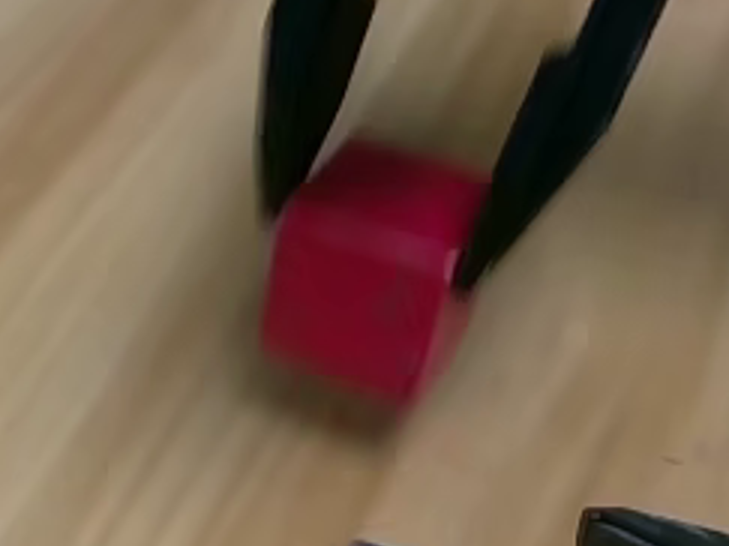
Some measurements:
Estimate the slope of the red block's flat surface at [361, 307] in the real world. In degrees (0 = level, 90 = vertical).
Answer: 75 degrees
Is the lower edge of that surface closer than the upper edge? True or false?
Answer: false
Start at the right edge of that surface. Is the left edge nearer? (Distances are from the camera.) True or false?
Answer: false
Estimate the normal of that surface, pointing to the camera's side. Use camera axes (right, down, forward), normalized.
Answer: (-0.40, 0.36, -0.84)
